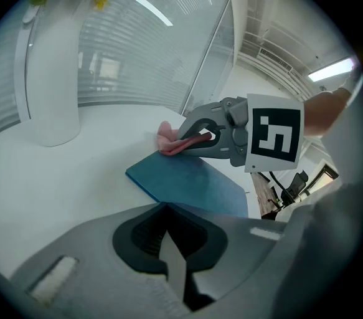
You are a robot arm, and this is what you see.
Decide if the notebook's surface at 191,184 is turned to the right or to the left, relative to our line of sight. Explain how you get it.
Normal (right, down, forward): [0.43, -0.71, -0.56]
Result: right
